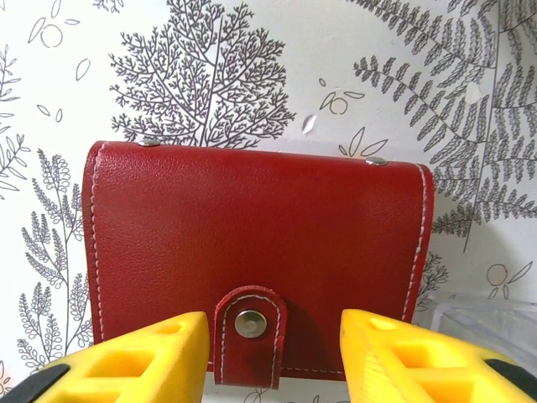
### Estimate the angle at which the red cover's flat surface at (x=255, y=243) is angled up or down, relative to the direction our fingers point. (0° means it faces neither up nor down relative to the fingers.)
Up by 18°.

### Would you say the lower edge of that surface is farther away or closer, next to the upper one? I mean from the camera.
Farther away.

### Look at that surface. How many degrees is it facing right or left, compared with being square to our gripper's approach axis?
0°.

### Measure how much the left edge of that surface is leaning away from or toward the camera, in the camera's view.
Away from the camera by 3°.

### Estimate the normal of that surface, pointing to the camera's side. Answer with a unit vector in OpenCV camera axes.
x=-0.01, y=0.13, z=-0.99

